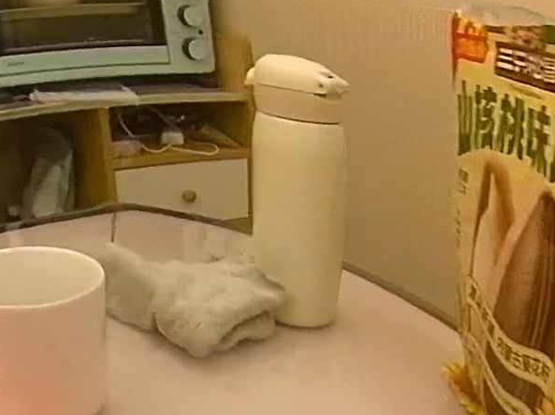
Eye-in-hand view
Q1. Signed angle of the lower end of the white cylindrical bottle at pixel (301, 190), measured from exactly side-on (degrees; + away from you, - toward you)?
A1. 13

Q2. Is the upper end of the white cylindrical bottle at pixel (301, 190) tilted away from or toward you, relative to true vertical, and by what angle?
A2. 2° away from me.

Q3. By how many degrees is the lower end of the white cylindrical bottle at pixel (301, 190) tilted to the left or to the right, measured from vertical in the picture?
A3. 0°.

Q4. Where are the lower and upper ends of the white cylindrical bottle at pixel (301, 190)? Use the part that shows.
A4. (295, 326) and (295, 56)

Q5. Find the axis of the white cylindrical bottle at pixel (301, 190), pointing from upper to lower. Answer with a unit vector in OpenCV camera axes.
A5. (-0.07, 0.97, 0.25)

